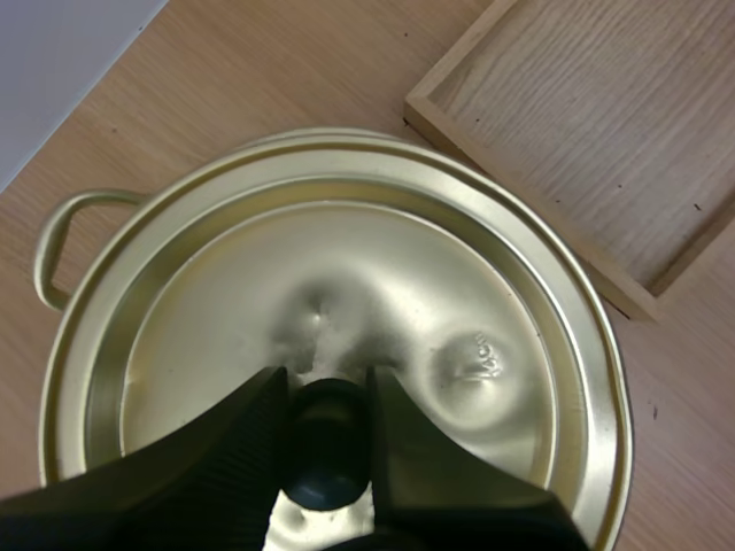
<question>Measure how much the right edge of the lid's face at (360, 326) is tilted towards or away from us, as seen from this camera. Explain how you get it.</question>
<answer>Normal (right, down, forward): (-0.06, 0.02, -1.00)
Result: towards us by 4 degrees</answer>
